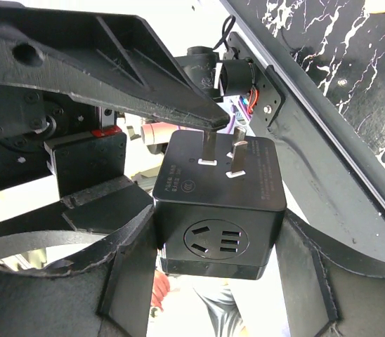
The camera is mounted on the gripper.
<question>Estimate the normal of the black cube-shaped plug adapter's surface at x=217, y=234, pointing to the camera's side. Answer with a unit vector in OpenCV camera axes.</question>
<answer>x=-0.13, y=0.53, z=-0.84</answer>
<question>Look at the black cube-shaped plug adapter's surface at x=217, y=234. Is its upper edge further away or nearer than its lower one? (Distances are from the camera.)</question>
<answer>Nearer</answer>
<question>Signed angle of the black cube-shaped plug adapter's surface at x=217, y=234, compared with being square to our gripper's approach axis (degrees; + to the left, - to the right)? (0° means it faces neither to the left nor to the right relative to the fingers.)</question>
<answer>2</answer>
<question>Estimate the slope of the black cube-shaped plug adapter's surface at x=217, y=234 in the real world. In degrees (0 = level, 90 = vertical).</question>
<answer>60 degrees</answer>
